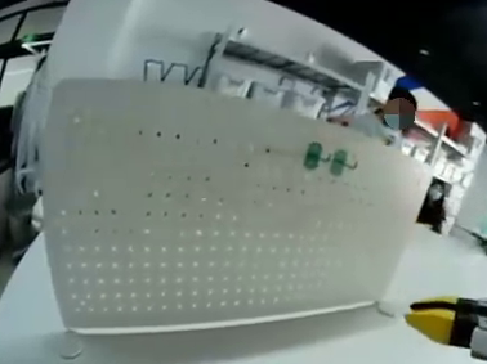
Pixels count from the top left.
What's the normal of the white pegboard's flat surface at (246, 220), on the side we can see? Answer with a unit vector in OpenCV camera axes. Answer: [0.29, 0.24, -0.93]
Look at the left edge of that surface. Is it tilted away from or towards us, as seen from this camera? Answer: Towards us.
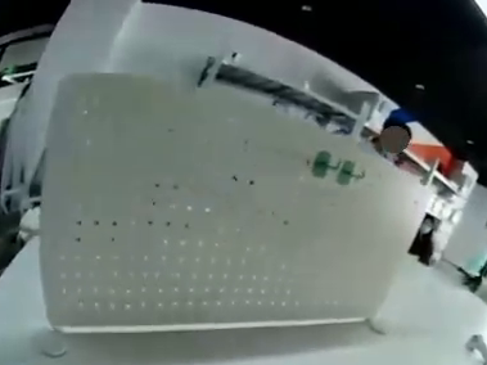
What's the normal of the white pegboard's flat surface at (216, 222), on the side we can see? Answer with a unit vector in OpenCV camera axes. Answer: [0.31, 0.18, -0.93]
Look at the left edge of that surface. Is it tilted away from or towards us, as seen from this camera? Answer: Towards us.
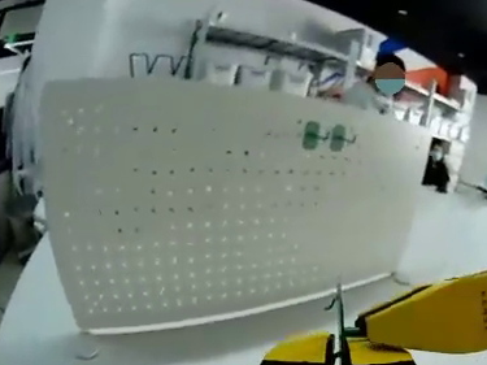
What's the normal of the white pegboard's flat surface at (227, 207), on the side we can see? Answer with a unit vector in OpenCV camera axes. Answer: [0.32, 0.26, -0.91]
